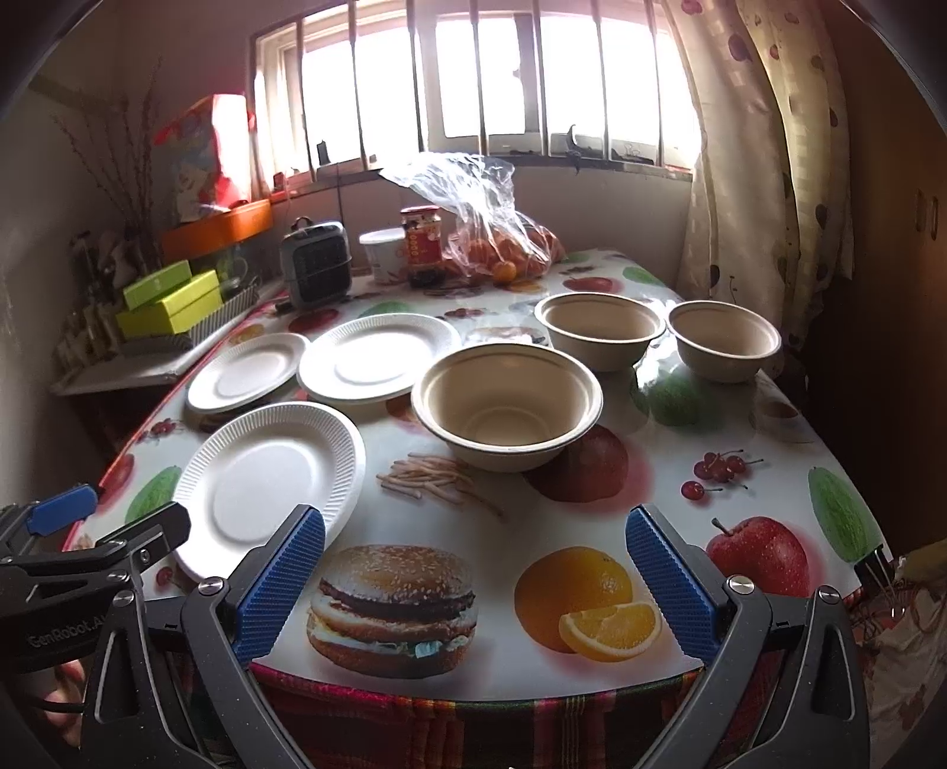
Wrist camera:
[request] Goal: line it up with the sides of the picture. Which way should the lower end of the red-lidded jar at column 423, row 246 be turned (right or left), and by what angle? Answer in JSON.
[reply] {"turn": "left", "degrees": 5}
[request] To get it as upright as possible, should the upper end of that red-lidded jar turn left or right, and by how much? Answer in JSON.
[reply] {"turn": "left", "degrees": 2}
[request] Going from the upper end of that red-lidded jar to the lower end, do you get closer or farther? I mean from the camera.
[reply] Farther
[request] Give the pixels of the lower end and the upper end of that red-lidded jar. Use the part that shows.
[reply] column 426, row 287 and column 420, row 205
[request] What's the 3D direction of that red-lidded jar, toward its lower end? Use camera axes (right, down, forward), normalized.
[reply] [0.03, 0.82, 0.57]
